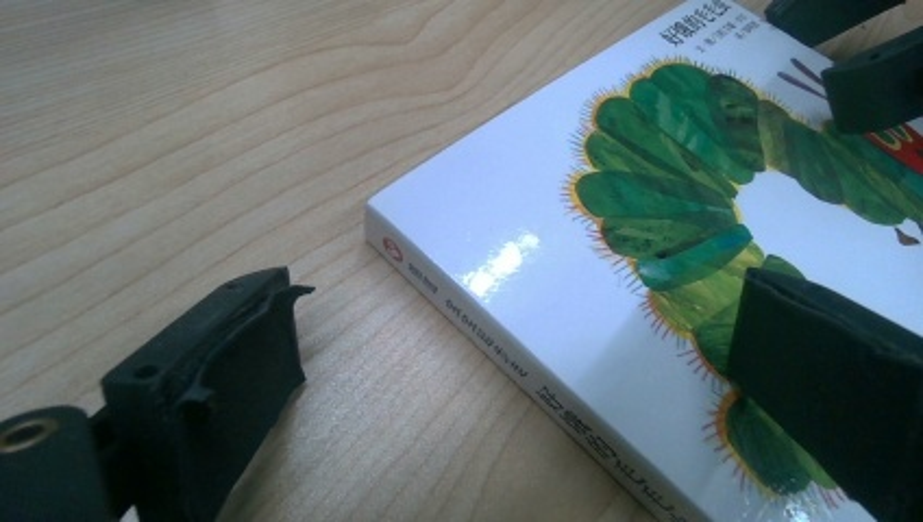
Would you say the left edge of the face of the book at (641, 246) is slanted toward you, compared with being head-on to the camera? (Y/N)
Y
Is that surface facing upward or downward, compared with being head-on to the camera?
upward
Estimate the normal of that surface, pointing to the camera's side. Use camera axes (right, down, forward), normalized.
[0.17, -0.51, -0.85]
